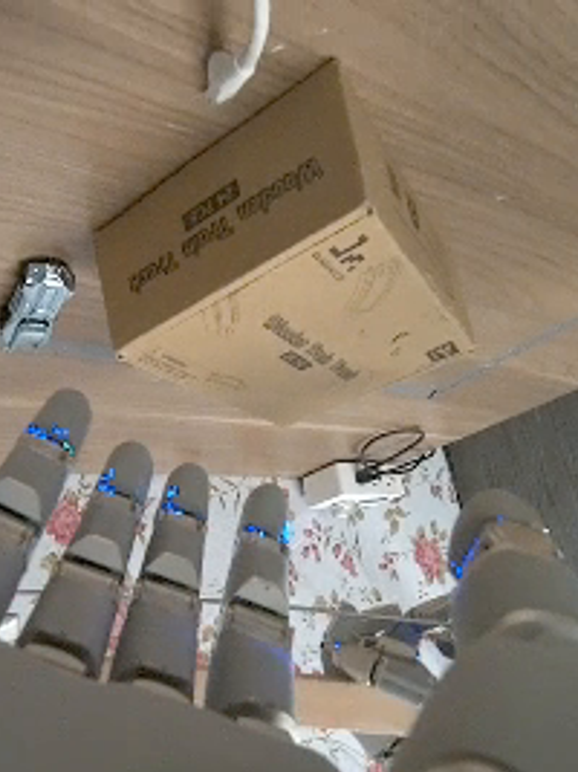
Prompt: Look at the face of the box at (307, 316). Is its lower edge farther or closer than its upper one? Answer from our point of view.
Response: Farther.

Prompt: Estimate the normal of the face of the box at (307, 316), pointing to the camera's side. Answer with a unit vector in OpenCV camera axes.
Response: [0.23, 0.91, -0.35]

